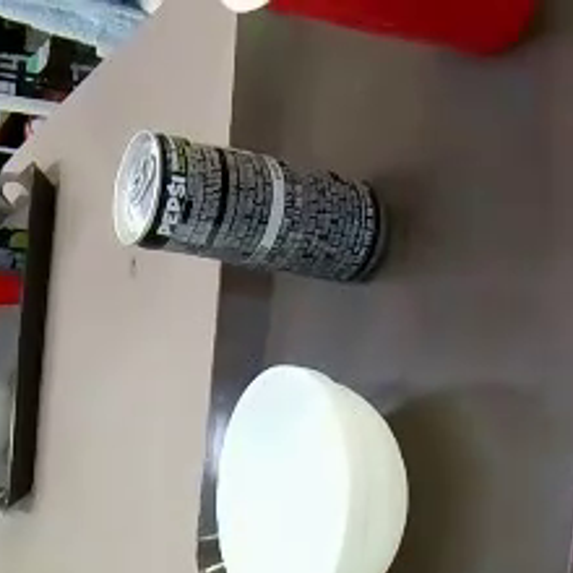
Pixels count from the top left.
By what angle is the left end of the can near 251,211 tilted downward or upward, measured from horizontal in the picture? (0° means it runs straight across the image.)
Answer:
13 degrees up
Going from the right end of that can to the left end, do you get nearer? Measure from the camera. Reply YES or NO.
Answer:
YES
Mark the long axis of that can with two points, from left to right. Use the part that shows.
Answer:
115,184 and 384,245
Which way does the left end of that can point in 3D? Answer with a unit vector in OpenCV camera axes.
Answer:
(-0.86, -0.17, -0.49)
